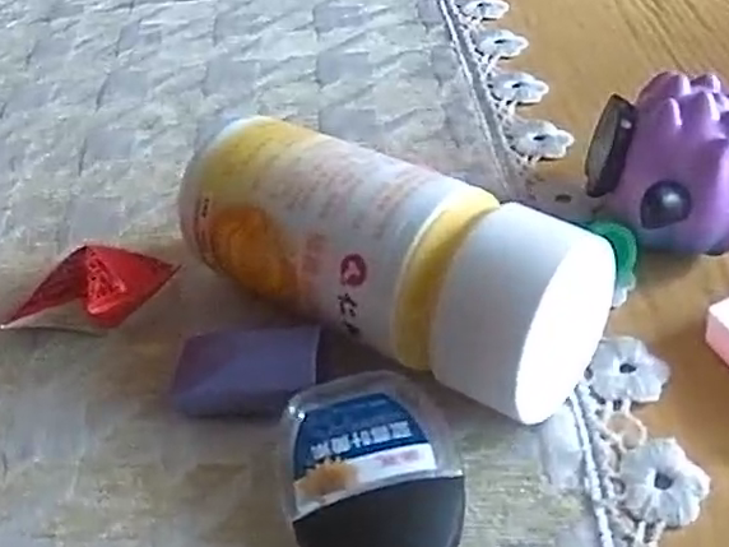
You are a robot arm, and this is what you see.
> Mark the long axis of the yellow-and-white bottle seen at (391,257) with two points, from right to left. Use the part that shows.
(590,361) and (189,161)
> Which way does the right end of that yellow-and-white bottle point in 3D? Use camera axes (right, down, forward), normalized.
[0.77, 0.40, -0.50]
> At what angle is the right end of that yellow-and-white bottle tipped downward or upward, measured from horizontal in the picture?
27° downward
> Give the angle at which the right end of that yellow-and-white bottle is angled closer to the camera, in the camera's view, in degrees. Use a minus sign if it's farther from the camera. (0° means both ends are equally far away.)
31
